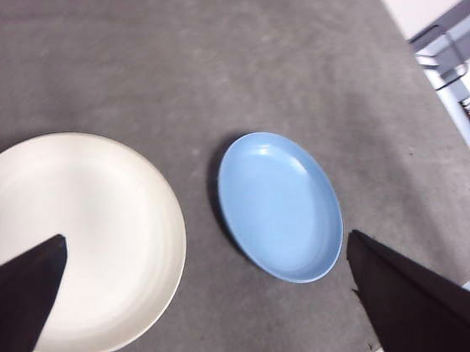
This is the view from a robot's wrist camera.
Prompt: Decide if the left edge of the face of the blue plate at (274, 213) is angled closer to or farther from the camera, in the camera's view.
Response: closer

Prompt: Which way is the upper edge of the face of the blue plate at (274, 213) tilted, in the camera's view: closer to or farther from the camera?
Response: farther

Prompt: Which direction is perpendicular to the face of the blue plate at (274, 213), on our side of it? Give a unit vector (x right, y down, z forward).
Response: x=0.57, y=-0.37, z=-0.73

